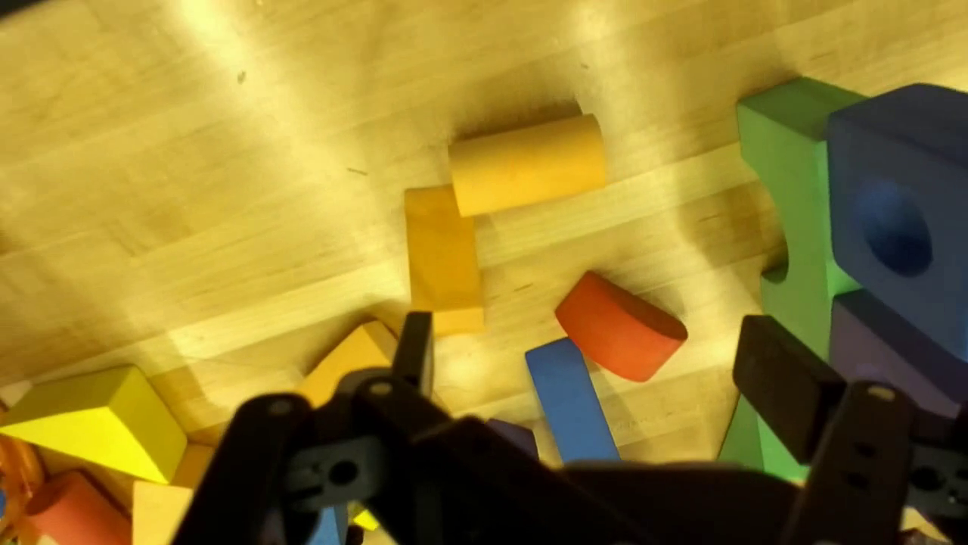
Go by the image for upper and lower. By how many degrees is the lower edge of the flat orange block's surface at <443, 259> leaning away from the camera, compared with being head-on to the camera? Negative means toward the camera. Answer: -14
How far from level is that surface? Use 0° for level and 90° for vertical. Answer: 42 degrees.
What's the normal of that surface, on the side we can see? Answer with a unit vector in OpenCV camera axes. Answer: [-0.01, -0.21, -0.98]
